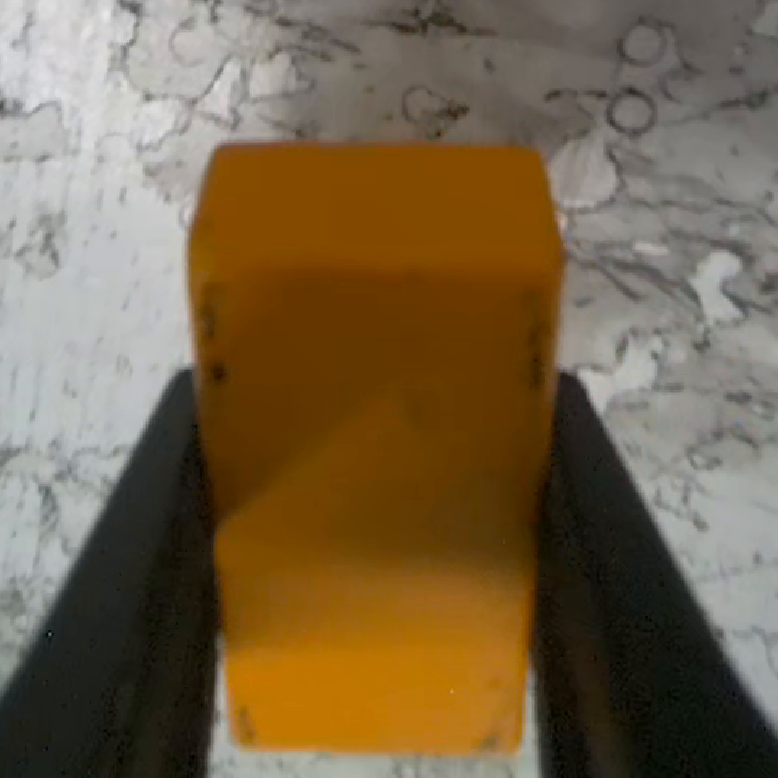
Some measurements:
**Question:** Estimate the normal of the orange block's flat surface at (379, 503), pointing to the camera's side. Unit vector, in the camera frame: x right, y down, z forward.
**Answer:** x=-0.03, y=0.72, z=-0.69

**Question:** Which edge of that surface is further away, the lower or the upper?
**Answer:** the lower edge

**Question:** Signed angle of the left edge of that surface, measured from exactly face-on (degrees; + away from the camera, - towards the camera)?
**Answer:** 3

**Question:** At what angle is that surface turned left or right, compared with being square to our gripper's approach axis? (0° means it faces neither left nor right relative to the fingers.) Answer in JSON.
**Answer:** {"direction": "left", "degrees": 2}

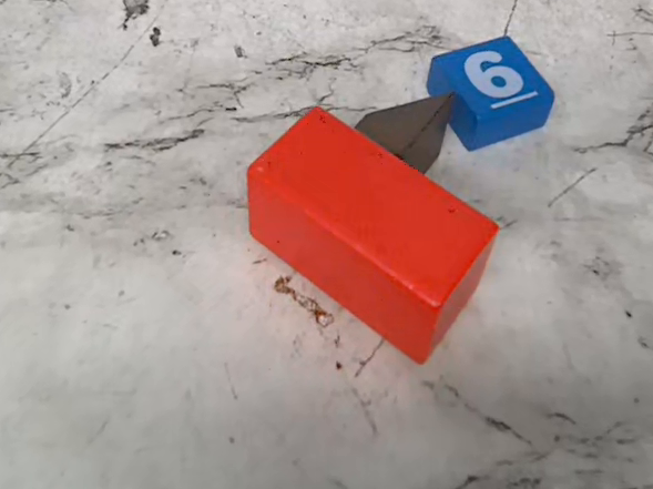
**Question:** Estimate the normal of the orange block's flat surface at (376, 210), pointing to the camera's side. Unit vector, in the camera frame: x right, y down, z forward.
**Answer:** x=0.04, y=-0.54, z=-0.84

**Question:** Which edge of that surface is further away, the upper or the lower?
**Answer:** the upper edge

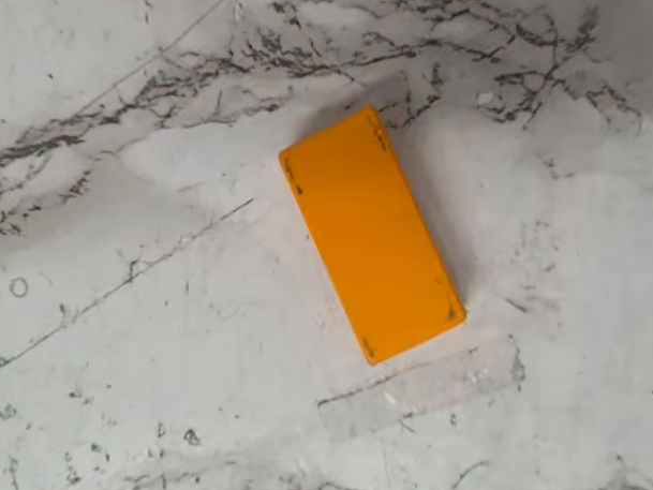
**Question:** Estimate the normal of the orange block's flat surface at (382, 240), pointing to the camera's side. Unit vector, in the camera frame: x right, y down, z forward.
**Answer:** x=-0.15, y=0.14, z=-0.98

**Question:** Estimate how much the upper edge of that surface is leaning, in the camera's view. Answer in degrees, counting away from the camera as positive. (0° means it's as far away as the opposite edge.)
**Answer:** -8

